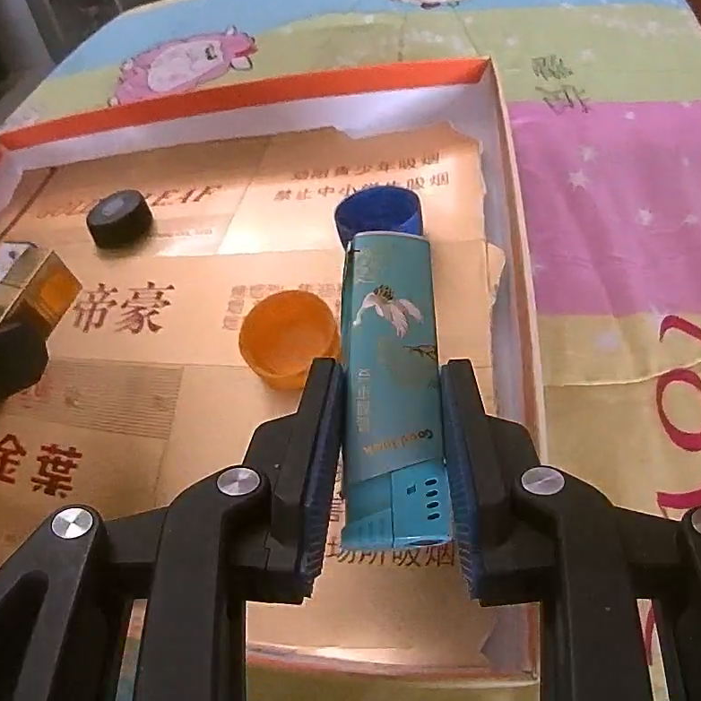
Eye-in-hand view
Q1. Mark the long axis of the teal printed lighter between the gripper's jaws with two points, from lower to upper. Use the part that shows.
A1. x=400, y=548 and x=386, y=230

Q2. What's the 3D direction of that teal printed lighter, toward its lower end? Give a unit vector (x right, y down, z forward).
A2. [-0.01, 0.84, -0.54]

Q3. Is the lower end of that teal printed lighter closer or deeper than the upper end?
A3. closer

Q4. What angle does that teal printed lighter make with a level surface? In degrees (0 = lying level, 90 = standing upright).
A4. 0 deg

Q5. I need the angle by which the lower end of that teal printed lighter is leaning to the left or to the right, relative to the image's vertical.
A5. 2 deg to the right

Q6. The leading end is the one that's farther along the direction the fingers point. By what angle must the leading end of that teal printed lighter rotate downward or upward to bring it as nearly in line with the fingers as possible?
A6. turn it 30 deg downward

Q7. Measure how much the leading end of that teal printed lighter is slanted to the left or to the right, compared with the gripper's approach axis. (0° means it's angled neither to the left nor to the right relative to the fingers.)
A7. 3 deg to the left

